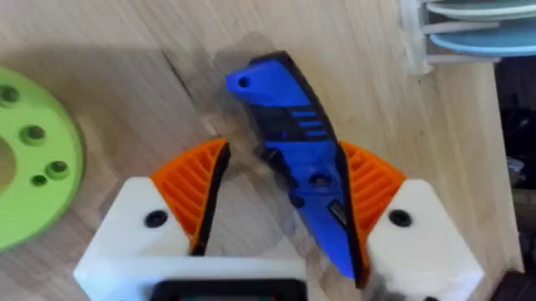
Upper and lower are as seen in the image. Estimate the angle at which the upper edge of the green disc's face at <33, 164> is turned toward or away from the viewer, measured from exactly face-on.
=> 16 deg toward
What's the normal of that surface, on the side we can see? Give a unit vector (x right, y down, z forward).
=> x=0.47, y=0.24, z=-0.85
